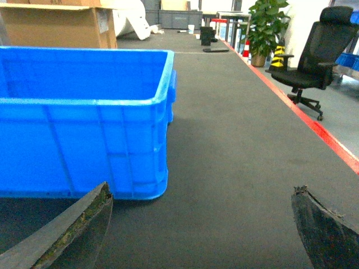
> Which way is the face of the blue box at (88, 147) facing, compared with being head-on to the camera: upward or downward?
Down
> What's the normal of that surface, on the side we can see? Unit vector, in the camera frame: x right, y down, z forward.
[0.02, 0.56, -0.83]
